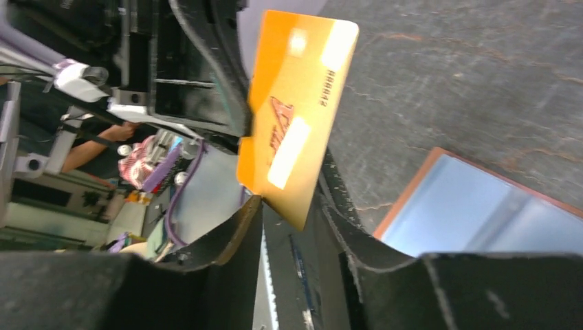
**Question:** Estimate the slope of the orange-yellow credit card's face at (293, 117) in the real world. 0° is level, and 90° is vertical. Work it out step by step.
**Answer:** Normal (right, down, forward): (-0.71, 0.07, -0.70)
Up: (-0.76, -0.37, -0.54)
Result: 27°

